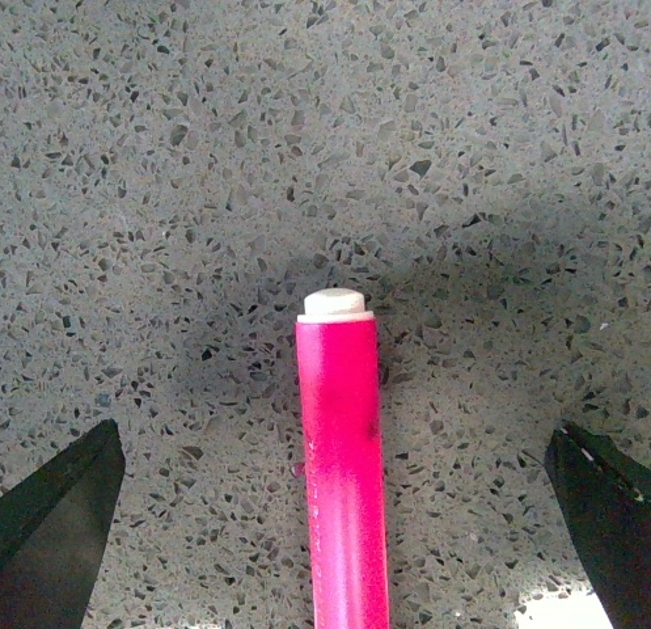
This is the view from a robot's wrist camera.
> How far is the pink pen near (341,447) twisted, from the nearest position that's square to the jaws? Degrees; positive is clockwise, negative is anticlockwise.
-5
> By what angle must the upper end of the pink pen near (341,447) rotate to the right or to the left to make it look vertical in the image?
turn it 3 degrees right
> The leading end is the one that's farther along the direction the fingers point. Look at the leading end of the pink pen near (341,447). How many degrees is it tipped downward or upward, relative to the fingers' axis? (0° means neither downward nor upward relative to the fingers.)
64 degrees up
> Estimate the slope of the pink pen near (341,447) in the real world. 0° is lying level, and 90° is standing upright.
1 degree
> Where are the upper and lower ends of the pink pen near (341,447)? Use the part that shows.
(334,288) and (350,628)
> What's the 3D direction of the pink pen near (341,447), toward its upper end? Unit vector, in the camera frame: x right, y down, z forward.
x=-0.05, y=-1.00, z=-0.06
